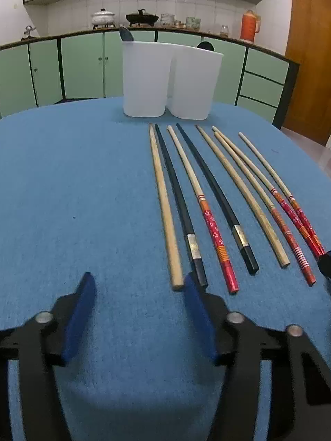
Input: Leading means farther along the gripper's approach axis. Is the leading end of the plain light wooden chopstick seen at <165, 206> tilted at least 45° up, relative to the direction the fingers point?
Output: no
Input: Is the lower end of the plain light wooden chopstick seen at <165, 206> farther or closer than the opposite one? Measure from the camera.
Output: closer
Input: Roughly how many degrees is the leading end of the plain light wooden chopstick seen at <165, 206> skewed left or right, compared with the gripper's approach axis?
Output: 3° left
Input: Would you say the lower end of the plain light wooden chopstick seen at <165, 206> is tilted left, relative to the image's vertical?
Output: no
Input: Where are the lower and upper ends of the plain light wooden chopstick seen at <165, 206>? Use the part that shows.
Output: <178, 290> and <149, 124>
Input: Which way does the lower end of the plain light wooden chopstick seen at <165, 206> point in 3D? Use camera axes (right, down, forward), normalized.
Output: [0.12, 0.75, -0.65]
